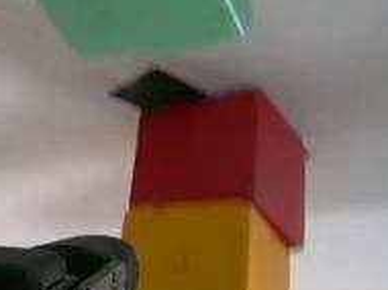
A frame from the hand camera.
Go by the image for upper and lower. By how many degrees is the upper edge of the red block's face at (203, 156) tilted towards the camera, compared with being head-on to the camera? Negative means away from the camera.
-35

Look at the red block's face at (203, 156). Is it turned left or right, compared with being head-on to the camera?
left

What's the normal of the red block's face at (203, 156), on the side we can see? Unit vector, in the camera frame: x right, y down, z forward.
[-0.44, -0.53, -0.72]

